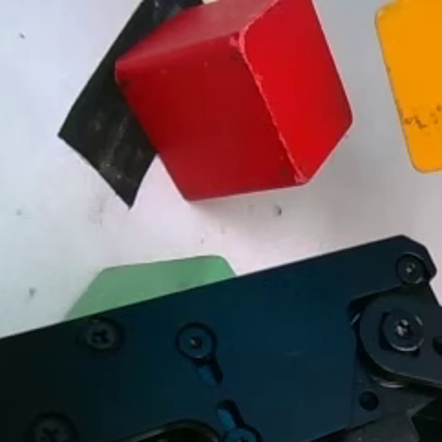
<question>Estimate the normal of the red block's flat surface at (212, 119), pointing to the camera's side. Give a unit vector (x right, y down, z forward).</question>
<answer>x=-0.53, y=0.58, z=-0.61</answer>
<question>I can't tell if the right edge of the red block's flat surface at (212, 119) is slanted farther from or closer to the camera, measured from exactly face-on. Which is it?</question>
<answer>closer to the camera</answer>
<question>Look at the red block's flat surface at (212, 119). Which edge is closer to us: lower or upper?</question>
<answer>the upper edge</answer>
